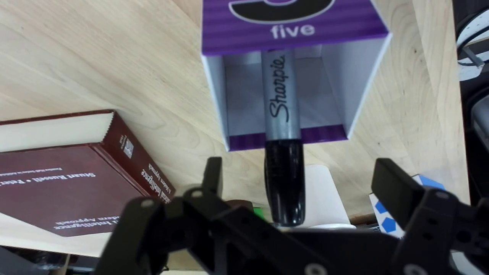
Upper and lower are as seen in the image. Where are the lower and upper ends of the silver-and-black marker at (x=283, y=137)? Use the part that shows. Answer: (x=287, y=226) and (x=279, y=49)
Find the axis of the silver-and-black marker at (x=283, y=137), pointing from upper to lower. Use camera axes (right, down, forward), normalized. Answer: x=0.03, y=0.99, z=-0.12
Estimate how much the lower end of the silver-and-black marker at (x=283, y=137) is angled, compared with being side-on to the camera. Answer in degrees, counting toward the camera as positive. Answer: 7
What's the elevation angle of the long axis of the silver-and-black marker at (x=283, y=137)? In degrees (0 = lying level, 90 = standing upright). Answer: 63°
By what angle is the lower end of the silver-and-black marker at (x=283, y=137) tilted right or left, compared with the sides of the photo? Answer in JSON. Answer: {"direction": "right", "degrees": 3}
